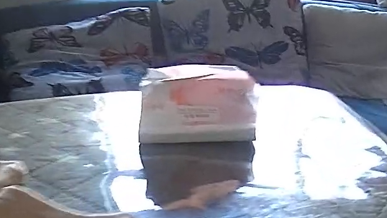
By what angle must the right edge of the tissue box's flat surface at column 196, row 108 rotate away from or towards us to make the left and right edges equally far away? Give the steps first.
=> Normal (right, down, forward): x=-0.03, y=-0.24, z=-0.97
Result: Turn it away from us by 1 deg.
